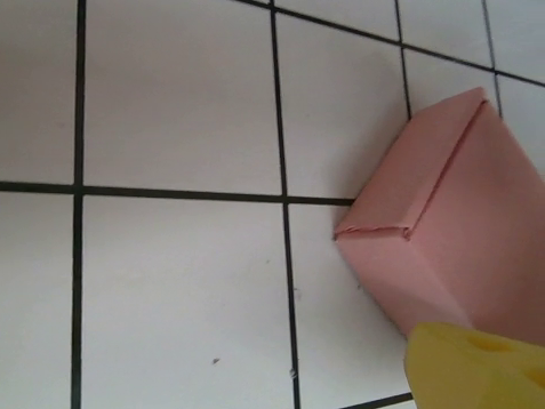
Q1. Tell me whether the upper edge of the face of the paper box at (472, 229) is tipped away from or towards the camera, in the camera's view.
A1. Away.

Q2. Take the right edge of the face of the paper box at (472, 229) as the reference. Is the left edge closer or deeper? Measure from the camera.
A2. Closer.

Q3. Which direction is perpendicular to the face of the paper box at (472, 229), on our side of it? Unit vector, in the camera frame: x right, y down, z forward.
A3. [0.59, -0.12, -0.80]

